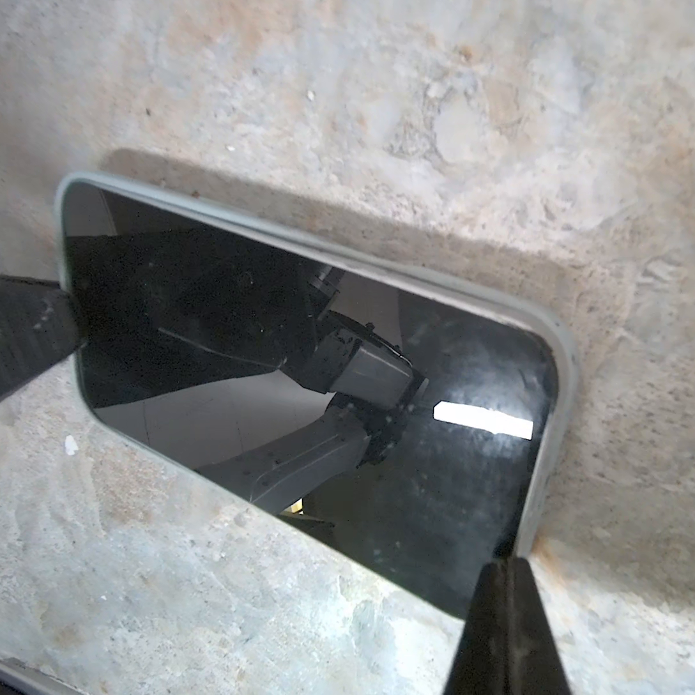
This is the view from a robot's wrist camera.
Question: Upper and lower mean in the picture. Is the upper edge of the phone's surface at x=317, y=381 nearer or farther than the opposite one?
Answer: nearer

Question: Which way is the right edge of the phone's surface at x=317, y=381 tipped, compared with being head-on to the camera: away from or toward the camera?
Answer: toward the camera

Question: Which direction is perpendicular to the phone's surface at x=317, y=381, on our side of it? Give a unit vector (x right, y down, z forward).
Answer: (-0.56, 0.26, -0.79)

